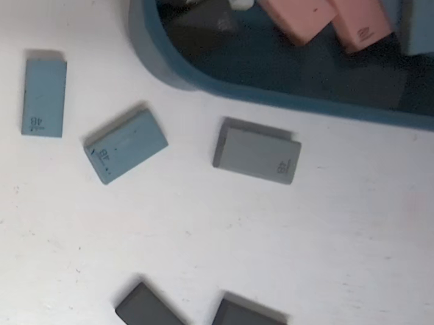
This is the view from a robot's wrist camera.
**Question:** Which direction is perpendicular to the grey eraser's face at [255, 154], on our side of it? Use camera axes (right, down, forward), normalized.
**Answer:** [0.41, 0.07, -0.91]

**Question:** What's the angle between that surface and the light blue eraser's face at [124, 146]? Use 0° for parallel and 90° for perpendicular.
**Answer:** 3 degrees

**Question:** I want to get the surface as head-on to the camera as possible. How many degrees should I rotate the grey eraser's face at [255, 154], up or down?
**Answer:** turn it up by 4 degrees

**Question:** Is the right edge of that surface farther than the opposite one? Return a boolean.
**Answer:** true

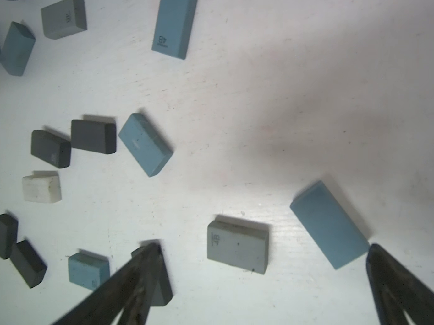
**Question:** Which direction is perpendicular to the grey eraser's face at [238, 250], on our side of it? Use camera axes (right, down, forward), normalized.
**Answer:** [-0.48, 0.18, -0.86]

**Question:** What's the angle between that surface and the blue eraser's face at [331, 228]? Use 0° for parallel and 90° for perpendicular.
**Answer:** 2 degrees

